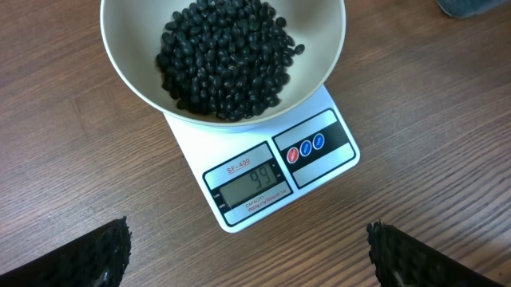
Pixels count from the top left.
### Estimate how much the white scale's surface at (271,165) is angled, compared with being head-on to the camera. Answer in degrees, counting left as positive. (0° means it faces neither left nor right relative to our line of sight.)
-9

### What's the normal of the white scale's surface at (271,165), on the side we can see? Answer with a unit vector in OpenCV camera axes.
[0.10, -0.08, -0.99]

